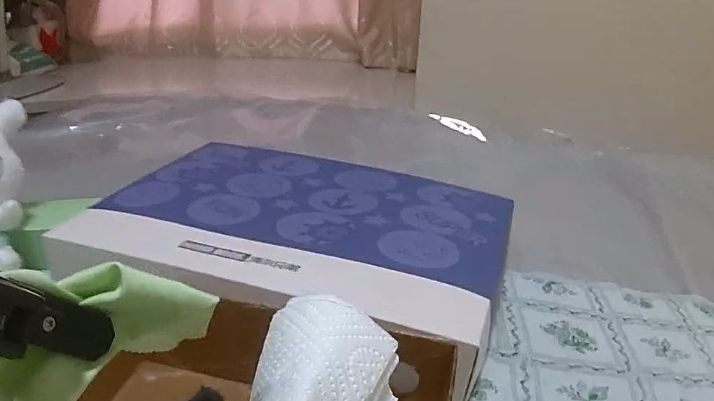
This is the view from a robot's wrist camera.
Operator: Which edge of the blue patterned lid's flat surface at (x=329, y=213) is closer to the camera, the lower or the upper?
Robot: the lower edge
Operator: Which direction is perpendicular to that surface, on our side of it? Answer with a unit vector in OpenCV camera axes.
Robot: x=0.08, y=-0.93, z=-0.37
